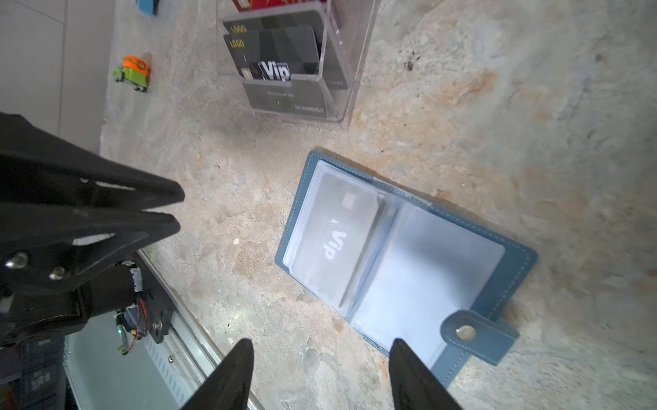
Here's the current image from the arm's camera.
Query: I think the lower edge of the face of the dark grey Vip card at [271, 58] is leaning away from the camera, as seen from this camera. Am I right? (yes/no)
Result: Yes
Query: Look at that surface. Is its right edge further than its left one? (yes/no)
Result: No
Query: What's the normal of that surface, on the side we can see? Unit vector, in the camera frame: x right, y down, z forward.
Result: [-0.52, 0.69, -0.51]
